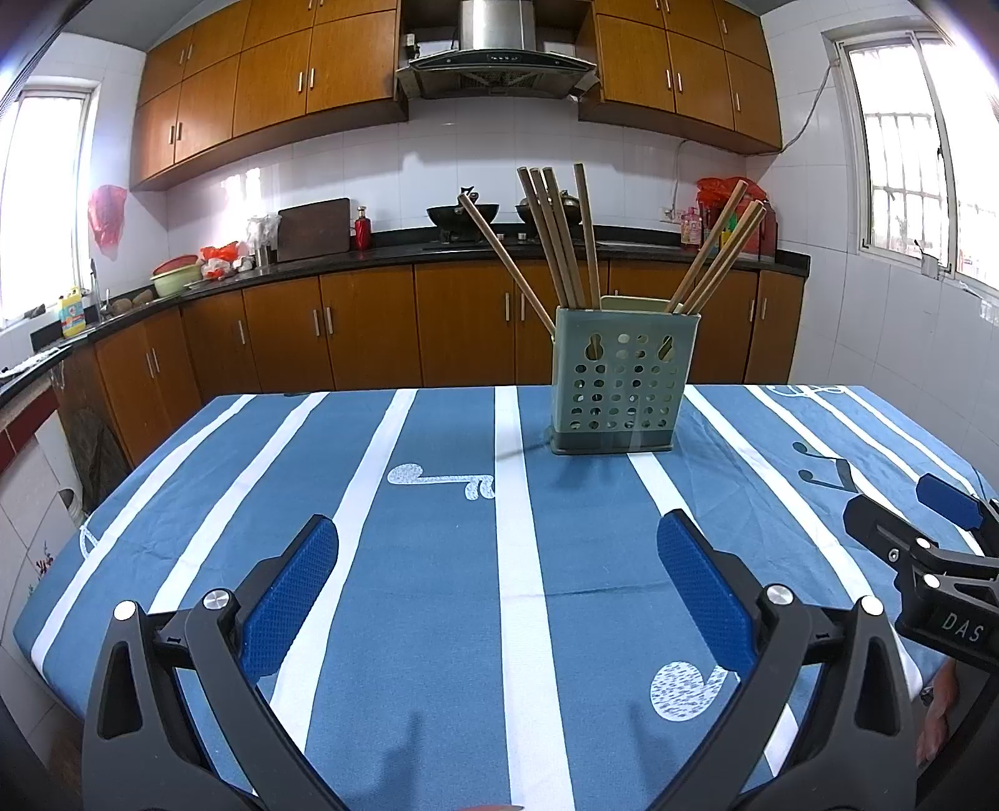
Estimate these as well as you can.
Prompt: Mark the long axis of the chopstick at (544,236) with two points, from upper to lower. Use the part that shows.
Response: (522,166) and (565,308)

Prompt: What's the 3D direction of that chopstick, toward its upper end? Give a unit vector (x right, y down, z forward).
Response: (-0.32, -0.64, -0.70)

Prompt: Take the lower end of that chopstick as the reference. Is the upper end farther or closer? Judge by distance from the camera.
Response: Closer

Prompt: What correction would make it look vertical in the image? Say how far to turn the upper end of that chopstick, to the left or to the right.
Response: Turn it 17 degrees right

